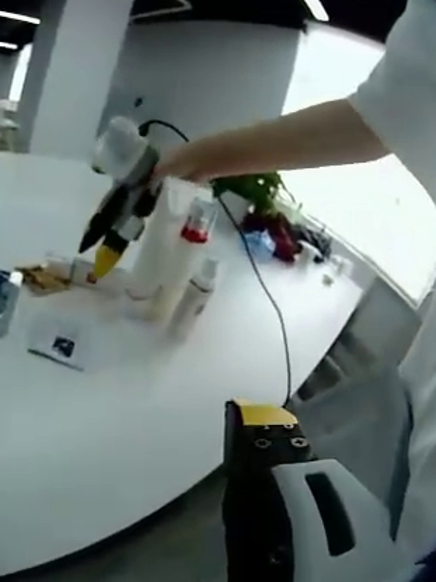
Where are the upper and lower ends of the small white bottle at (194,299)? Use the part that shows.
(215,259) and (171,338)
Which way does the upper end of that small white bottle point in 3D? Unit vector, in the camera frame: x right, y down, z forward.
x=0.48, y=-0.81, z=-0.32
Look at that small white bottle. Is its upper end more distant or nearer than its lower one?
Nearer.
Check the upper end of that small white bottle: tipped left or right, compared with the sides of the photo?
Right.
